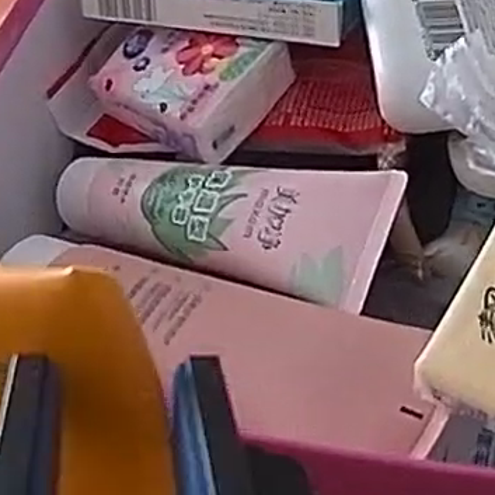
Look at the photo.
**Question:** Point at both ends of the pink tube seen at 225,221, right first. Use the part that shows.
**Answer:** 394,251 and 56,190

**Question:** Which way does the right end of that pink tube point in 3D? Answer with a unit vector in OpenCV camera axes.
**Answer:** [0.83, 0.17, -0.53]

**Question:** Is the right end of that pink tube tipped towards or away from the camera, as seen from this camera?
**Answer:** Towards.

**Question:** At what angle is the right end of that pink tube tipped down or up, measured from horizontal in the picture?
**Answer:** 10° down.

